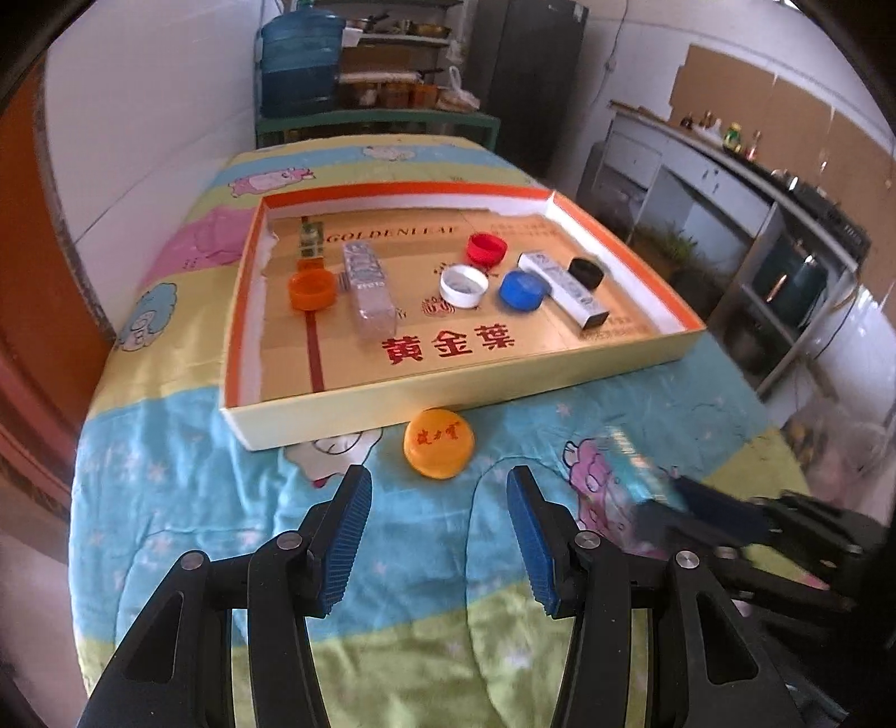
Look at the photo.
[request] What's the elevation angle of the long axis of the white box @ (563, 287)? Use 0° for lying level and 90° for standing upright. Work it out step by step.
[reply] Ends: lower (599, 326); upper (526, 249)
Axis, upper to lower (right, down, forward): (0.45, 0.74, -0.51)
Up: (0.14, -0.67, -0.73)
Result: 3 deg
